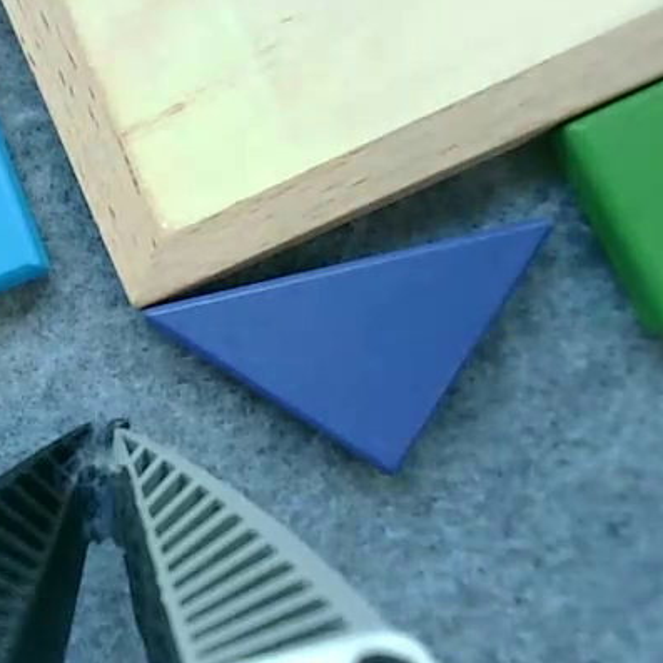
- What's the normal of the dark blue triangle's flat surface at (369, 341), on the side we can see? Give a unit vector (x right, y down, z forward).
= [0.08, -0.07, -0.99]
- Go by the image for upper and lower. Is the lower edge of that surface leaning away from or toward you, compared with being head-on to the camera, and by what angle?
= 3° toward
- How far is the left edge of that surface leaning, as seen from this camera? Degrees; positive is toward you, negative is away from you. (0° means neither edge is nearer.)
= 7
